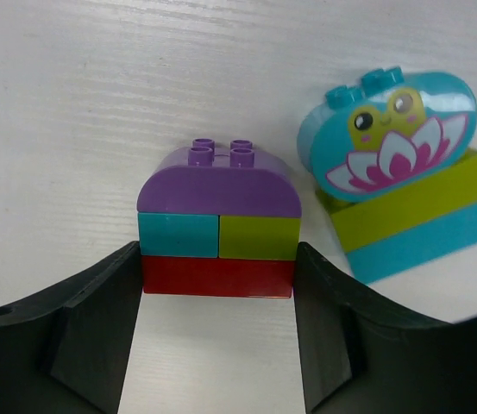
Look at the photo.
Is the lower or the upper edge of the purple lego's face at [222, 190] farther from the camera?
lower
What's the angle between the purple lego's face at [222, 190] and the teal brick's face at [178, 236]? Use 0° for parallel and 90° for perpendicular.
3 degrees
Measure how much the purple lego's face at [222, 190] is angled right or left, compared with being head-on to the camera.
left by 2 degrees
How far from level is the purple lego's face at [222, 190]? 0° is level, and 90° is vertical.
1 degree
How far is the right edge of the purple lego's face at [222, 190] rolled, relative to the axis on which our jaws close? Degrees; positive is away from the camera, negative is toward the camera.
-1
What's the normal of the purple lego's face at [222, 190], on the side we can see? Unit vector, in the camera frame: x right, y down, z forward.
(0.00, 0.32, -0.95)
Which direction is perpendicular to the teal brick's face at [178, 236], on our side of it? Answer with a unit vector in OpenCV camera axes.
(0.00, 0.36, -0.93)
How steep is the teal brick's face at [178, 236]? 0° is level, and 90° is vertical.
2 degrees
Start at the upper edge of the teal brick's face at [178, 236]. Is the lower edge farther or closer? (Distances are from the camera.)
farther
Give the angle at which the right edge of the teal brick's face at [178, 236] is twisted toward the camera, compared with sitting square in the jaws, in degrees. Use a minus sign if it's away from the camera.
2
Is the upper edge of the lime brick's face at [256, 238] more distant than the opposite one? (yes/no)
no
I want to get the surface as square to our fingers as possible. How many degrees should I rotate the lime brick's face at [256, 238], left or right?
turn it right by 1 degree
